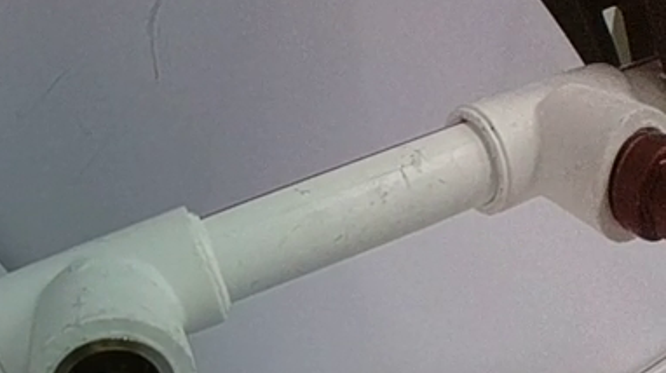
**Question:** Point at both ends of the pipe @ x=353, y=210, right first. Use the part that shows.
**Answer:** x=488, y=154 and x=218, y=265

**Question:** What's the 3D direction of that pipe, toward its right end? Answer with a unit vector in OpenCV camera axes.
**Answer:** (0.86, -0.34, 0.38)

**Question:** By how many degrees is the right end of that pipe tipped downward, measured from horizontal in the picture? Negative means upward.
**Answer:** -22

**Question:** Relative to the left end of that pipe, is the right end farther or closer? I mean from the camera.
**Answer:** farther

